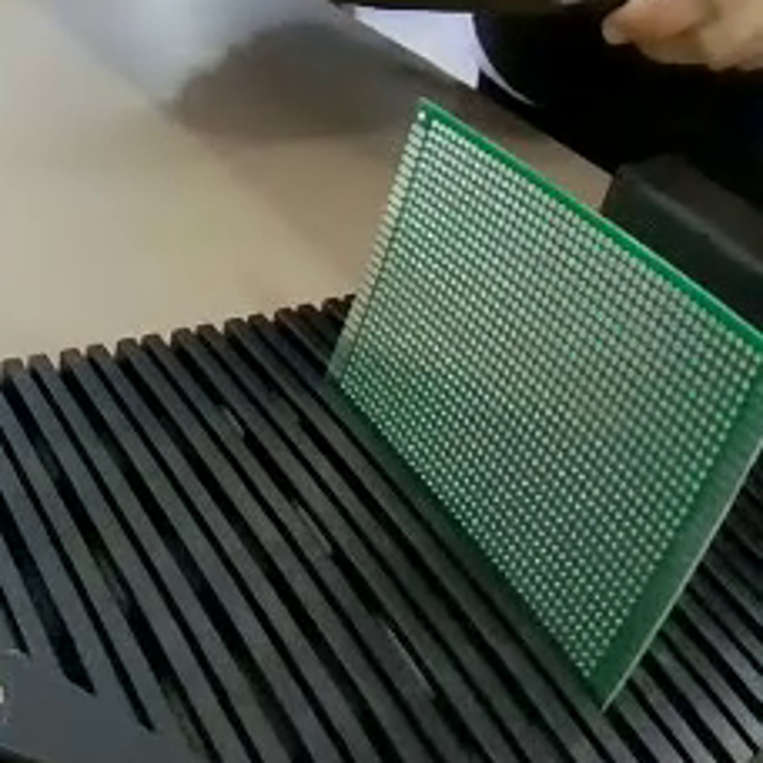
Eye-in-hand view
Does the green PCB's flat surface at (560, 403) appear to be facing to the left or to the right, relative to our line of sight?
Left.
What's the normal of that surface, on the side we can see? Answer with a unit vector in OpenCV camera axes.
[-0.75, -0.01, -0.66]
